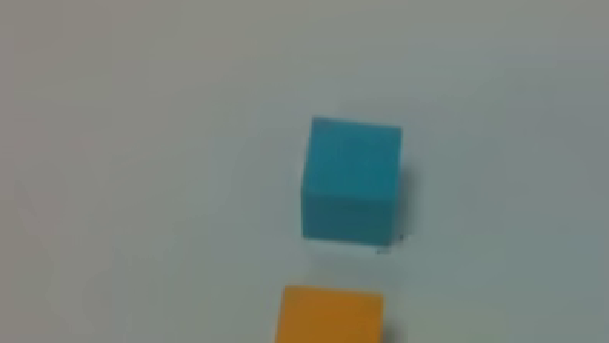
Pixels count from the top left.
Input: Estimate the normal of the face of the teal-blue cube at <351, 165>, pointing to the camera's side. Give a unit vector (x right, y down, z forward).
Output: x=-0.03, y=-0.61, z=-0.80
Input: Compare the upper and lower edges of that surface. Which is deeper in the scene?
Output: upper
